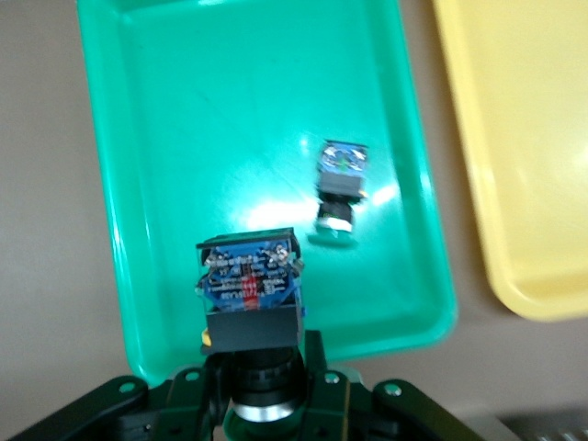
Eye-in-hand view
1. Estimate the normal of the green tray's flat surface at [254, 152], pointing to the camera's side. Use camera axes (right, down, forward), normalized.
(-0.04, -0.06, -1.00)
